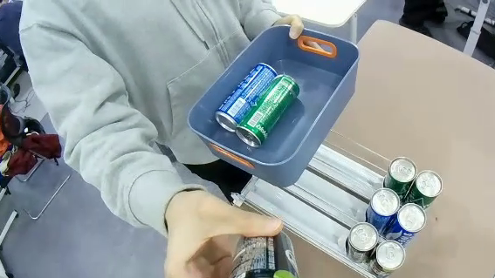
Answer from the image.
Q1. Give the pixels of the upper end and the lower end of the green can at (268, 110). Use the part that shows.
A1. (292, 78) and (245, 142)

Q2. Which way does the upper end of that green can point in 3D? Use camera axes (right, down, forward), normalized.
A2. [0.54, -0.77, 0.34]

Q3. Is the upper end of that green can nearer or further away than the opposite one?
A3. Further away.

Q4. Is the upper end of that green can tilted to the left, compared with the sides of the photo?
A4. No.

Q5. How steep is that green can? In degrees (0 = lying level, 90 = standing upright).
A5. 0 degrees.

